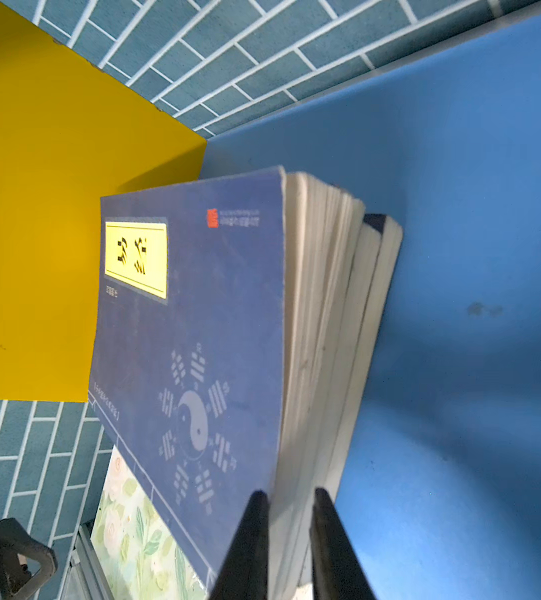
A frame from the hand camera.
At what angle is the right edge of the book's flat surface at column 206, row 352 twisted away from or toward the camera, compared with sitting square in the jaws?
49° toward
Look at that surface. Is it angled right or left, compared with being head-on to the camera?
left
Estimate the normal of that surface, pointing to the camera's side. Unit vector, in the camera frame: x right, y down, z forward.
x=-0.77, y=-0.04, z=-0.64
